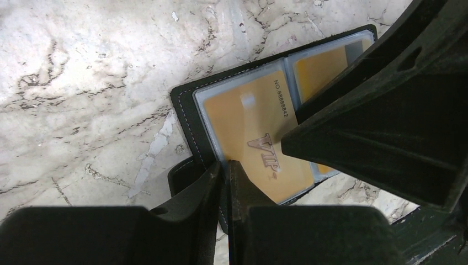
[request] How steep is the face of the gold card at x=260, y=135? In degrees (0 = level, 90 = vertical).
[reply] 3 deg
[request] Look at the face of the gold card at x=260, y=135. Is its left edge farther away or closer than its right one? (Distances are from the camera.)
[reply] Closer
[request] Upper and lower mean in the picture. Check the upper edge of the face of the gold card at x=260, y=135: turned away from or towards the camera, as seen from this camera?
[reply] Towards
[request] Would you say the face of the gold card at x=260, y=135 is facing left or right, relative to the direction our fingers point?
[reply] Right
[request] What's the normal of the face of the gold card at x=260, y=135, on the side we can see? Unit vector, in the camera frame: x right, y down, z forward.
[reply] x=0.32, y=0.16, z=-0.94
